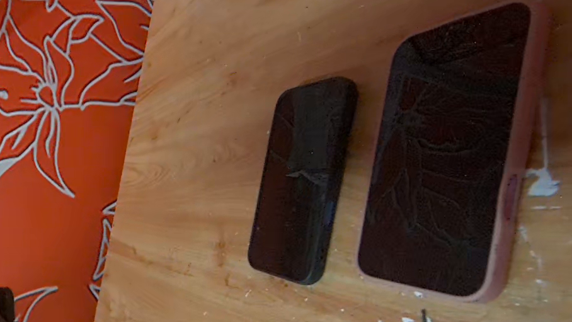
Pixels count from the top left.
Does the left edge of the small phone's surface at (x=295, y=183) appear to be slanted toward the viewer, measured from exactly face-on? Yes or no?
No
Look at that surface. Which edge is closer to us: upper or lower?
The lower edge
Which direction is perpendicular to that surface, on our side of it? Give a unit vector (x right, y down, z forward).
x=-0.74, y=-0.23, z=-0.63
